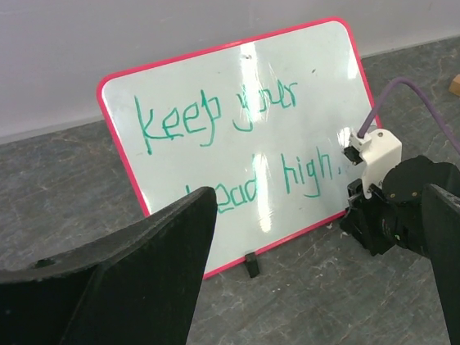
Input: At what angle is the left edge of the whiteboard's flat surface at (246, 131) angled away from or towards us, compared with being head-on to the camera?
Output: 5° towards
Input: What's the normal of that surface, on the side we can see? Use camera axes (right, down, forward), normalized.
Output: (0.04, 0.11, -0.99)
